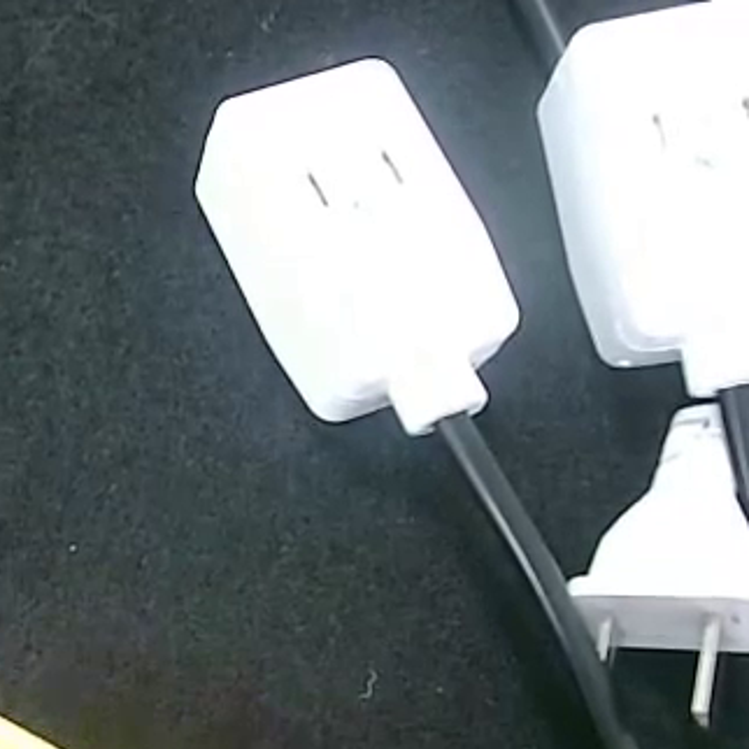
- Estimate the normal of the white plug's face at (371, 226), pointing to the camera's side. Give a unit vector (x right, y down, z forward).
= x=0.35, y=-0.33, z=-0.88
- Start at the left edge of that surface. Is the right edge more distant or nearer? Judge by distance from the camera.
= More distant
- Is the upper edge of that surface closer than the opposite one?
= No
